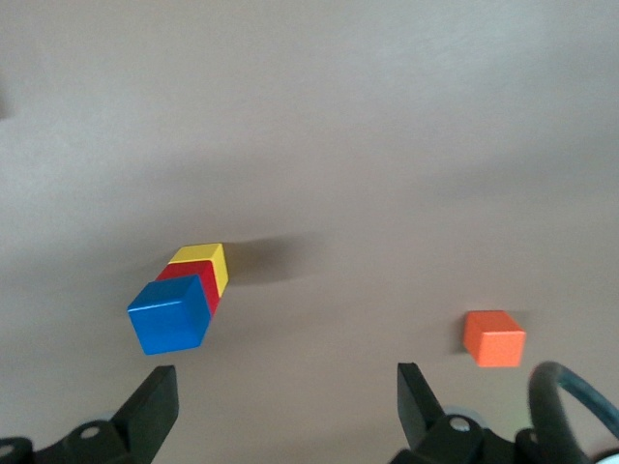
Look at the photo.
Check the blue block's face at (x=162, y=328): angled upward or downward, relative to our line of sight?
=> down
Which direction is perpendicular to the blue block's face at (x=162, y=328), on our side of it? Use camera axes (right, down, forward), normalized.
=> [0.03, 0.30, -0.95]
